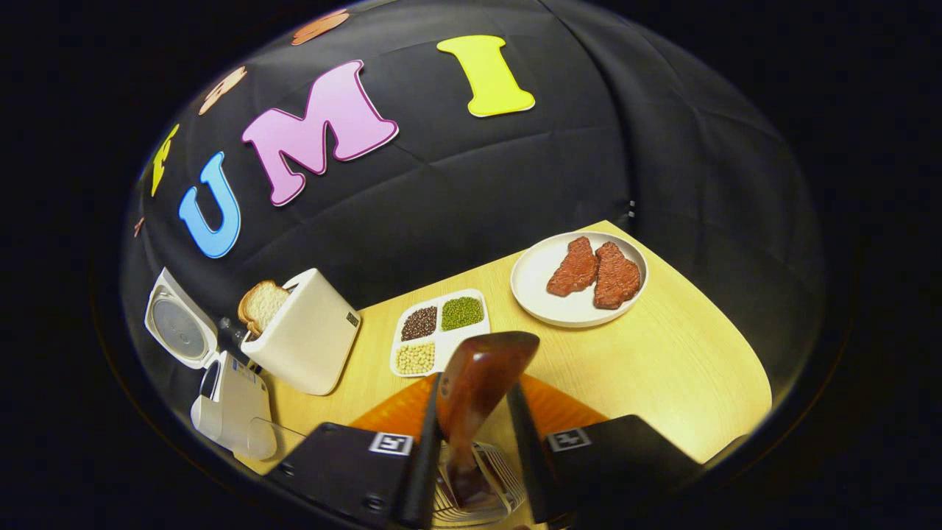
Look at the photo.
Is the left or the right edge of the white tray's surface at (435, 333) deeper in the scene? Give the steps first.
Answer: Normal (right, down, forward): [-0.39, -0.76, -0.52]
Result: Left
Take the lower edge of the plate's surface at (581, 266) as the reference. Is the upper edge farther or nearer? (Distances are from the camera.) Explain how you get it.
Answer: Normal (right, down, forward): [-0.46, -0.72, -0.52]
Result: Farther
